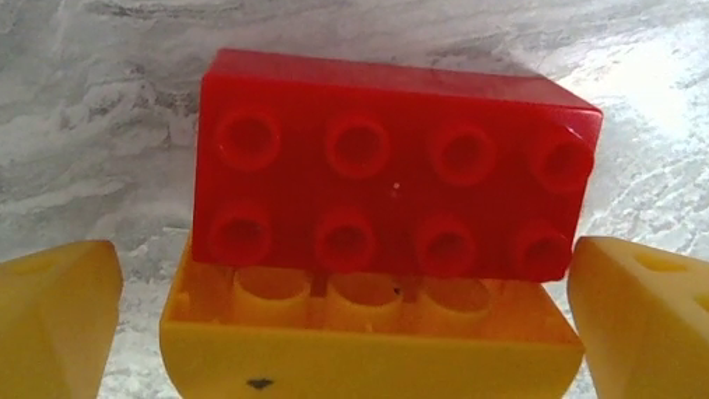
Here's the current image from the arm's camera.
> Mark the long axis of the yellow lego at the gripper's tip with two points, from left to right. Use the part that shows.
[160, 319] and [582, 350]
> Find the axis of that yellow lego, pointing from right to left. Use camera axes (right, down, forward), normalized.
[-0.99, -0.08, -0.13]
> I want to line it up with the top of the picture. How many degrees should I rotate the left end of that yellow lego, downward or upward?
Turn it 4° downward
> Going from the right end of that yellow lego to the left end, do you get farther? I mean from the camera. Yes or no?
No
